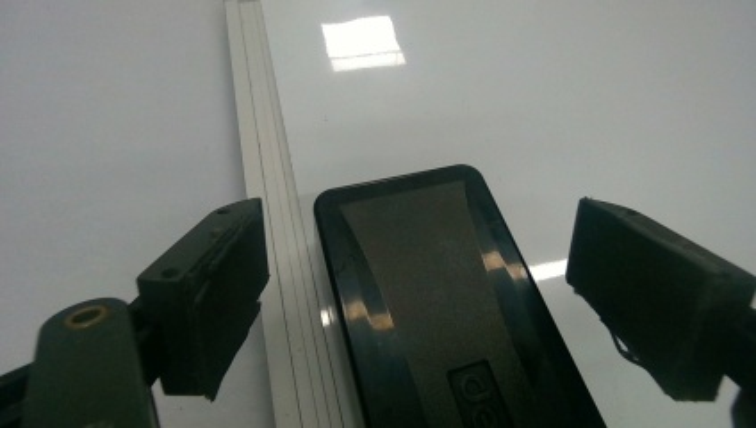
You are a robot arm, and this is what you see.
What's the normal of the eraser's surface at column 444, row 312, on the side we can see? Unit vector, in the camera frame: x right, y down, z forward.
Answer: [0.06, -0.50, -0.87]
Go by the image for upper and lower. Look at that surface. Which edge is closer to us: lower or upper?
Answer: The lower edge.
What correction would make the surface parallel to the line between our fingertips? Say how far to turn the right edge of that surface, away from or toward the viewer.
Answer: Turn it toward the viewer by 3°.
